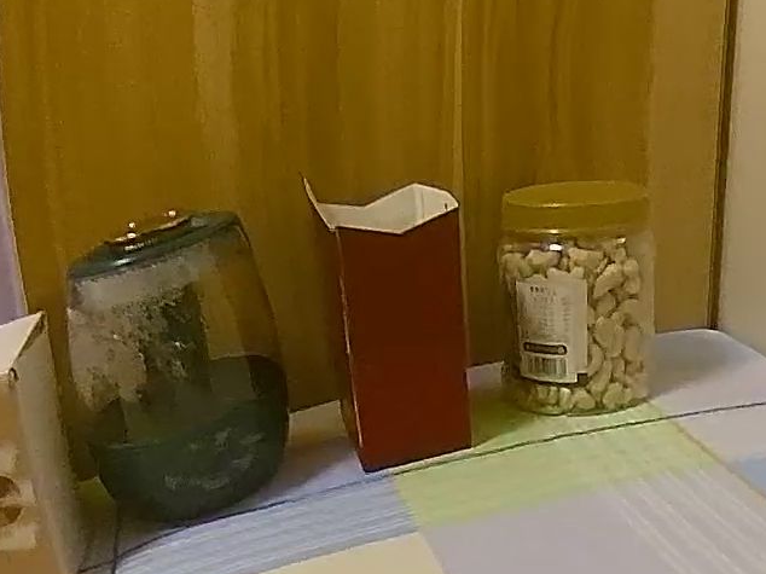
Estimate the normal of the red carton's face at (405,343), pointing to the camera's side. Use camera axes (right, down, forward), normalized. [0.18, 0.21, -0.96]
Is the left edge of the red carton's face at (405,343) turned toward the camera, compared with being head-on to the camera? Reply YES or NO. YES
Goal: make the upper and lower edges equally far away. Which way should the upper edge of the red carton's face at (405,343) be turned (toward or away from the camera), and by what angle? turn it away from the camera by 16 degrees
